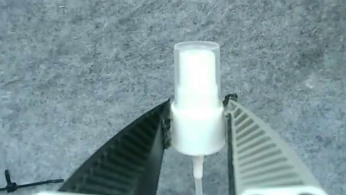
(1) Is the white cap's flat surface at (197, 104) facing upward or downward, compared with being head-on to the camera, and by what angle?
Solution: 9° downward
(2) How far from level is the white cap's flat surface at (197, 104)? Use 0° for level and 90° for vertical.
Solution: 5°
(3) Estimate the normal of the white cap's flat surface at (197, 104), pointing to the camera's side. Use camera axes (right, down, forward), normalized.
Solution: x=-0.16, y=0.13, z=-0.98
